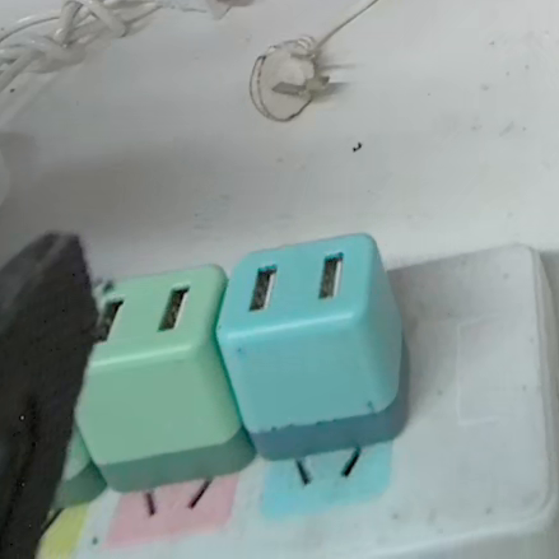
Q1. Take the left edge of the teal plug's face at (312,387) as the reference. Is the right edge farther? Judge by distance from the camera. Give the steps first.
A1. Normal (right, down, forward): x=-0.14, y=0.73, z=-0.67
Result: no

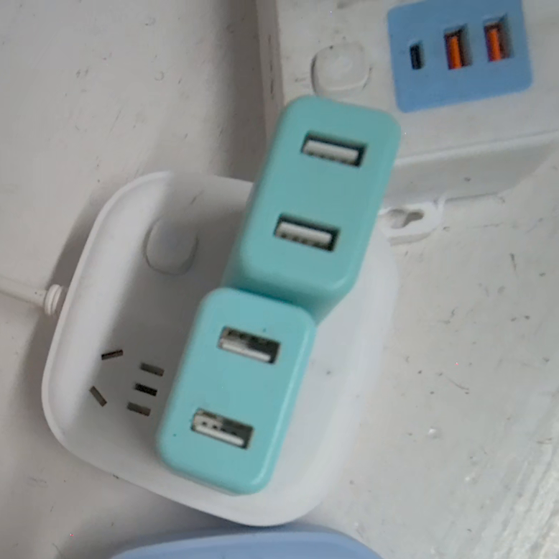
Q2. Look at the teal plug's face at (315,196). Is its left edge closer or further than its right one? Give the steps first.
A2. Normal (right, down, forward): x=0.21, y=-0.34, z=-0.92
Result: closer

